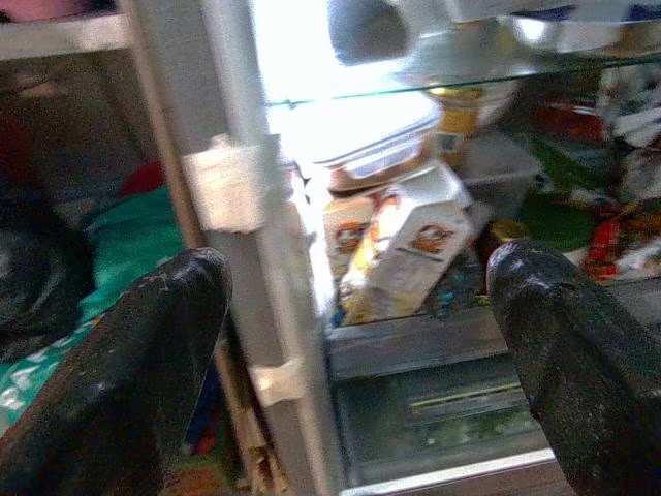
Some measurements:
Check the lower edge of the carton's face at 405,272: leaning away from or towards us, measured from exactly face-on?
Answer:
Away
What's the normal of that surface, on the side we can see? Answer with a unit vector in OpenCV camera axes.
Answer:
x=0.05, y=0.57, z=-0.82
